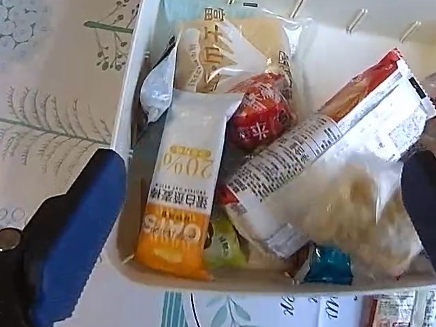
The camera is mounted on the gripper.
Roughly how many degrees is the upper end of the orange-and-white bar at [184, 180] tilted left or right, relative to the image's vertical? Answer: right by 11 degrees
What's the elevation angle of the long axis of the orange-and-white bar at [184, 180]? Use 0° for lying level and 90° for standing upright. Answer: 2 degrees
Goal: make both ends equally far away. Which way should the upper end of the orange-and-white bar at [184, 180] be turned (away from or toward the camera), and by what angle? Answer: turn it toward the camera by 8 degrees
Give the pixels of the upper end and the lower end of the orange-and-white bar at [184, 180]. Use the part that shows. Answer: [203, 86] and [166, 274]
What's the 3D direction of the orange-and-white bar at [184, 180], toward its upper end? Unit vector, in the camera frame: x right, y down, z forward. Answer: x=0.18, y=-0.97, z=0.18
